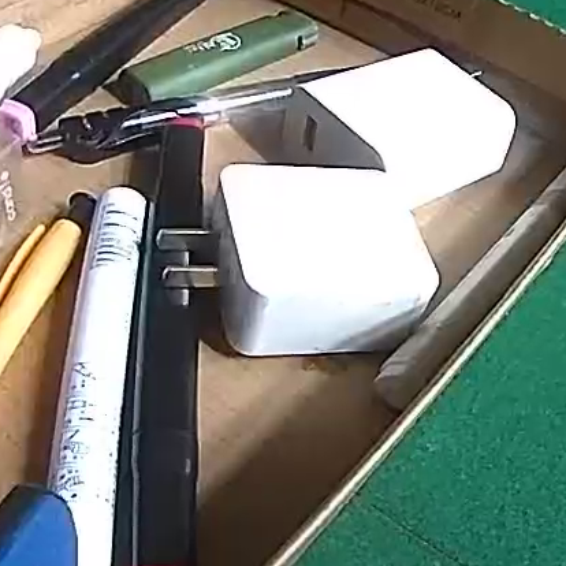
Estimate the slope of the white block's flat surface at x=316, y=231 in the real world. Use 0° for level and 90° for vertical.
5°

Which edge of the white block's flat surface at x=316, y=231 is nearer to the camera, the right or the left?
the left edge

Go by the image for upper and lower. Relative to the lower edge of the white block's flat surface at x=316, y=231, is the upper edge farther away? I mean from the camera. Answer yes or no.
yes

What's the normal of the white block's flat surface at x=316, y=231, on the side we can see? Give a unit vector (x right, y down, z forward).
[0.18, -0.66, -0.73]

